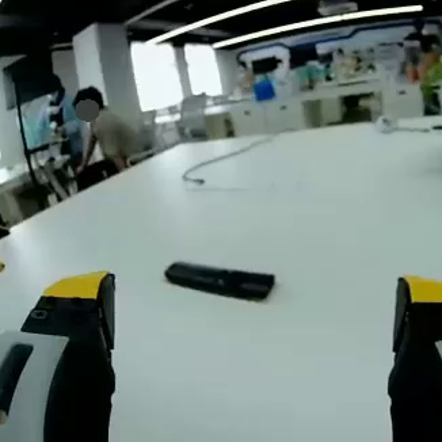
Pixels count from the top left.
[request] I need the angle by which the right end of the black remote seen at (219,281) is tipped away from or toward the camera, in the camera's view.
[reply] toward by 32 degrees
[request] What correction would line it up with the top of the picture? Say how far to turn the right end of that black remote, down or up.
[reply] turn it up by 10 degrees
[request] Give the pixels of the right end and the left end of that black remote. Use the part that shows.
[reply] (273,289) and (166,270)
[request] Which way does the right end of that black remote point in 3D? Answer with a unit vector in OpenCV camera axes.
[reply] (0.84, 0.04, -0.53)
